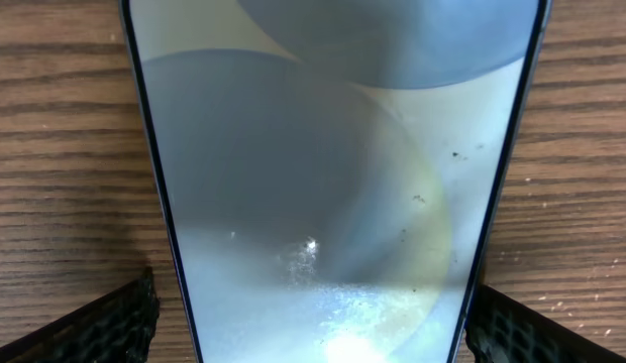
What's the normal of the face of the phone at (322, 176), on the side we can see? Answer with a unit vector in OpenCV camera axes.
x=0.00, y=0.39, z=-0.92
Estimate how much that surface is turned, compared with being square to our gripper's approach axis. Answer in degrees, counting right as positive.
0
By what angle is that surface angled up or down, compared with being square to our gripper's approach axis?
up by 3 degrees
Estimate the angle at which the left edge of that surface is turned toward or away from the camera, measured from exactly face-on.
toward the camera by 2 degrees
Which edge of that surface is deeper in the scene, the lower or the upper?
the lower edge
